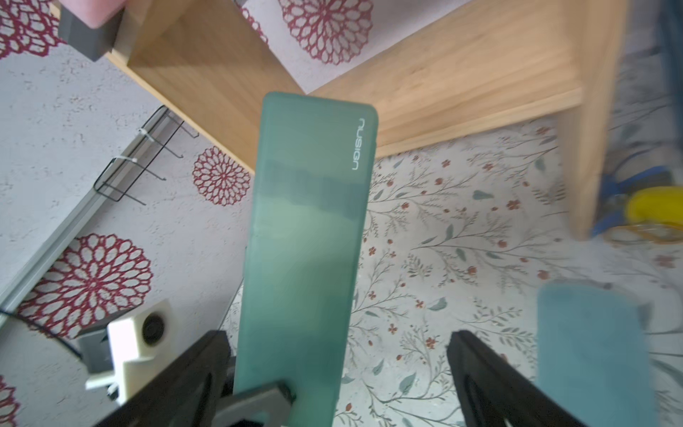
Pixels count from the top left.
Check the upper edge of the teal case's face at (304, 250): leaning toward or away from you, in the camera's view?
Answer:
Toward me
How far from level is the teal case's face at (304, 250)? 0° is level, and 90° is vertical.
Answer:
55°
